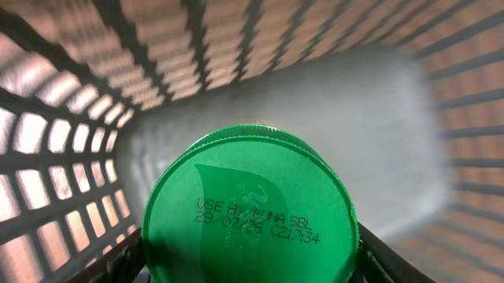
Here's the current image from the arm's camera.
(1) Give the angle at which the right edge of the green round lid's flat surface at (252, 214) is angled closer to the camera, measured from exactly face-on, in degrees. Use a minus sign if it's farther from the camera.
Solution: 3
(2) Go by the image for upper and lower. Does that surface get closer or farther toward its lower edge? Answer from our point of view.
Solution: farther
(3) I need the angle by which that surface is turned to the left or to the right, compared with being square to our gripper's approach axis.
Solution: to the left by 3°
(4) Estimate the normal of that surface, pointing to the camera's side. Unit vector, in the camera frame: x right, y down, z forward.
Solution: [-0.04, 0.11, -0.99]
